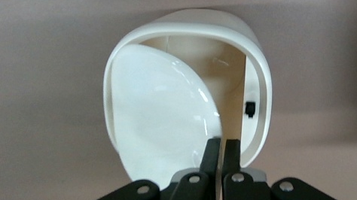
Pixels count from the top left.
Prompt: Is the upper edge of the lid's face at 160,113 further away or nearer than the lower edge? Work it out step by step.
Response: Normal (right, down, forward): (-0.58, 0.31, -0.75)
Result: Nearer

